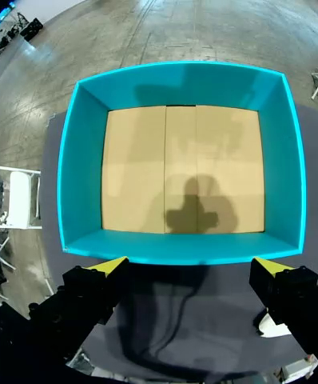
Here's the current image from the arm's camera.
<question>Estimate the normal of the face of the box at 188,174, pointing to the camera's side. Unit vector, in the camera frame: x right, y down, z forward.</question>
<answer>(-0.19, -0.02, -0.98)</answer>
